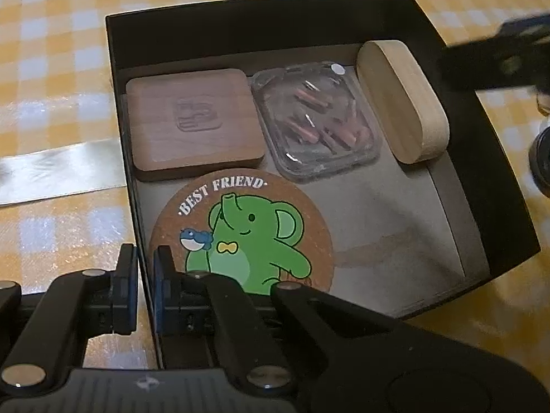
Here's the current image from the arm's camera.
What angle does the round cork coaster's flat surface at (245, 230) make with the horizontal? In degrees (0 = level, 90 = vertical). 2°
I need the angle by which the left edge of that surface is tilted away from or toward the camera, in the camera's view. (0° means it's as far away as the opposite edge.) 11° toward the camera
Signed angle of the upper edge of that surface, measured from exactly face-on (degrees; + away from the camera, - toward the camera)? 18
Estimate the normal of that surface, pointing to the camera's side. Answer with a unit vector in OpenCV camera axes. (0.24, -0.36, -0.90)
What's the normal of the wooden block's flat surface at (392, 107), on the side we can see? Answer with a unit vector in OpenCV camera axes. (-0.89, 0.17, -0.43)
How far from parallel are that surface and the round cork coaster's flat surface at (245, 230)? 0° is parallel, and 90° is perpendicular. 83°
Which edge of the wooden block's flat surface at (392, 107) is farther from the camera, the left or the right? The left edge
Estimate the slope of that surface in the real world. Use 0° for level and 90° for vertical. 83°
